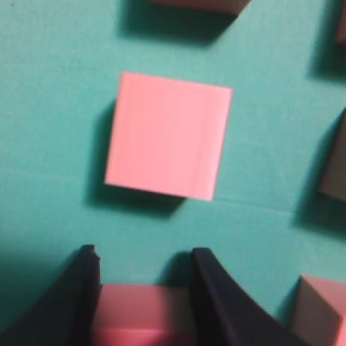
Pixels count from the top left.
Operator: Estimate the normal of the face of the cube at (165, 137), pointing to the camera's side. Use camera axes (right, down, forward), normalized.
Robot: [0.02, 0.11, -0.99]
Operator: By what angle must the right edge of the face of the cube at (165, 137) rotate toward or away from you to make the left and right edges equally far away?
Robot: 0°
